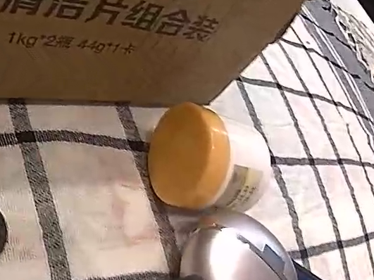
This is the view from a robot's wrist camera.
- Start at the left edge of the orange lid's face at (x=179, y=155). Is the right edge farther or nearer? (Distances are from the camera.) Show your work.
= Normal (right, down, forward): [-0.70, -0.15, -0.70]
Result: nearer
